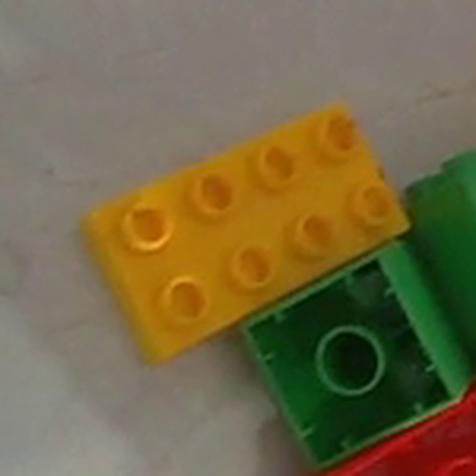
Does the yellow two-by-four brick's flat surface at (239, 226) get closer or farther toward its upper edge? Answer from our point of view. farther
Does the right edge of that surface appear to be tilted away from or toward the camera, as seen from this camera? away
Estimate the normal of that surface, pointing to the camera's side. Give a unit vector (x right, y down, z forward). (0.35, -0.26, -0.90)
